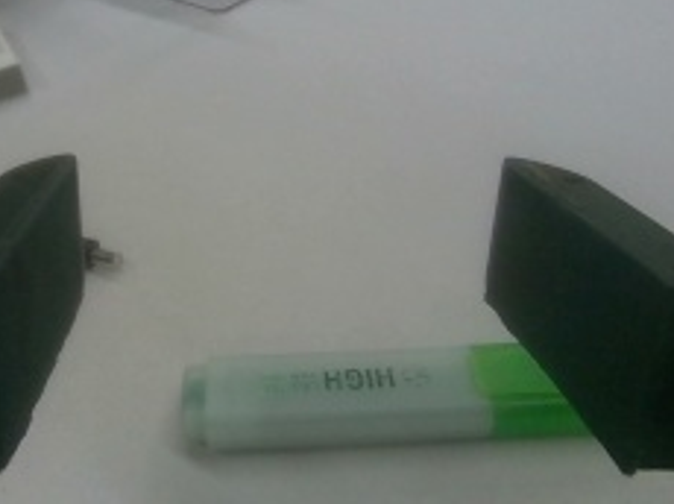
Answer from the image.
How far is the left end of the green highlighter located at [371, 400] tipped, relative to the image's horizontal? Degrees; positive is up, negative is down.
-2

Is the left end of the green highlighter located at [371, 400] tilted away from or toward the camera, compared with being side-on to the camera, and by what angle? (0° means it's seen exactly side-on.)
toward the camera by 7°

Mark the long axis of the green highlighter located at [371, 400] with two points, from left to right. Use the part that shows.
[183, 405] and [579, 393]

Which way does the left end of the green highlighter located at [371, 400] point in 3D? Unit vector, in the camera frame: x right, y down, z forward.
[-0.99, 0.06, -0.09]

